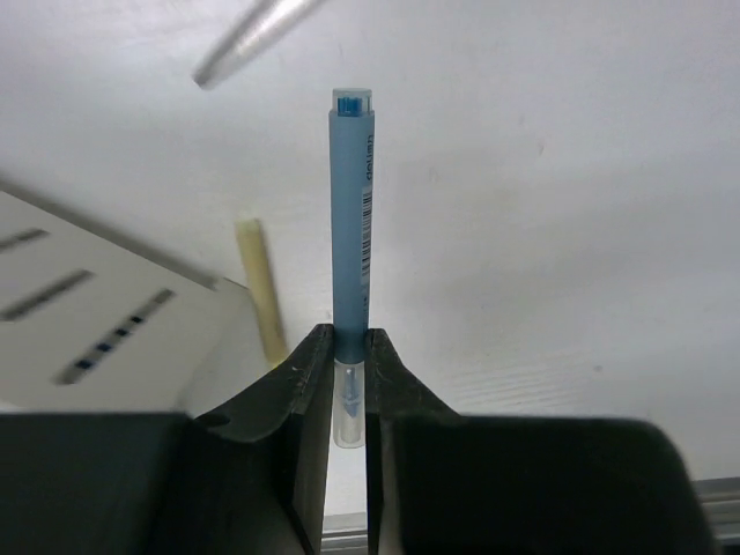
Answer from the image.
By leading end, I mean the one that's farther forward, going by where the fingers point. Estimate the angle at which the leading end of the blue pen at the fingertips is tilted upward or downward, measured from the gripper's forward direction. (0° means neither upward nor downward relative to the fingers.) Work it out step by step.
Ends: upper [351, 89]; lower [350, 446]
Axis, lower to upper (right, down, forward): [0.02, -0.89, -0.46]
Fingers: [0.00, -0.76, 0.65]
Result: 68 degrees up
